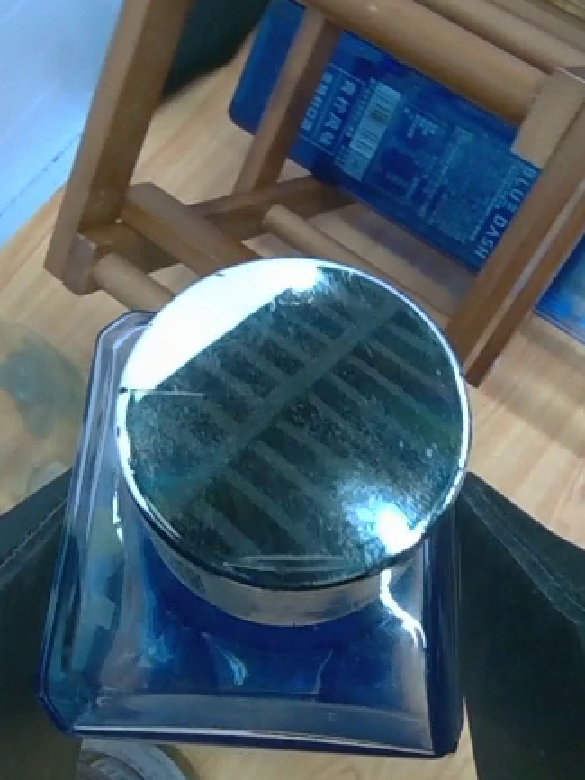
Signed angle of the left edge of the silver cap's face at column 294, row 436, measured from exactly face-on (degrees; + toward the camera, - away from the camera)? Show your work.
Normal (right, down, forward): (0.03, -0.40, -0.92)
Result: 2
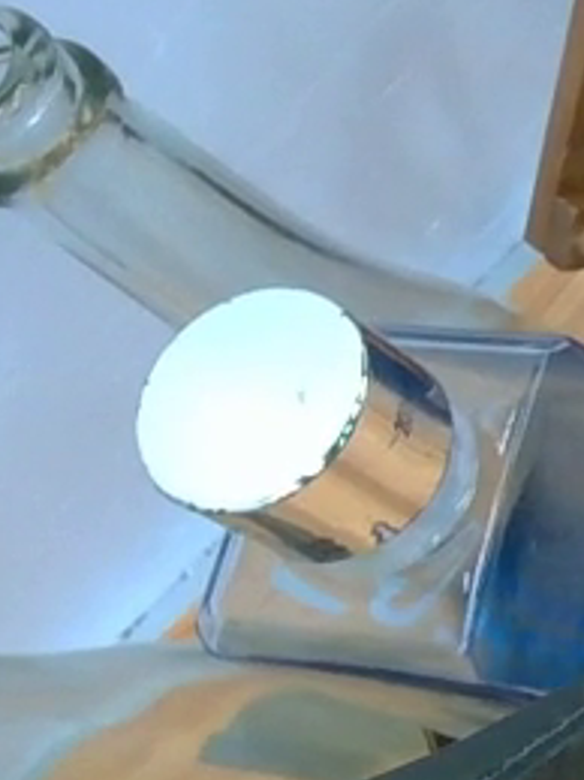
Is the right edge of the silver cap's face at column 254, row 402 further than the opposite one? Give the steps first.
Normal (right, down, forward): (-0.55, -0.38, -0.75)
Result: nope
